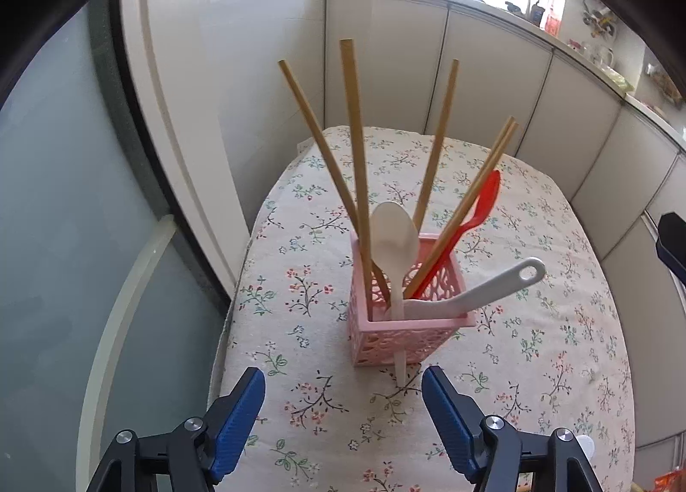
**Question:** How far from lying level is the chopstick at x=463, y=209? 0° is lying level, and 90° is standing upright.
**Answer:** 51°.

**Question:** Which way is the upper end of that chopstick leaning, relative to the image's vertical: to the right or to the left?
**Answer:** Right.

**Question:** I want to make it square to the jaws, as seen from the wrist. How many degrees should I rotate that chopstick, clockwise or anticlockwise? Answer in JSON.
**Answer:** {"turn": "anticlockwise", "degrees": 27}

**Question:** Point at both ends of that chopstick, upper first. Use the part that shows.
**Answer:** x=514, y=118 and x=405, y=298

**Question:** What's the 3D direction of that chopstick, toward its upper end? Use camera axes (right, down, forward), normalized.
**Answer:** x=0.46, y=-0.85, z=-0.26

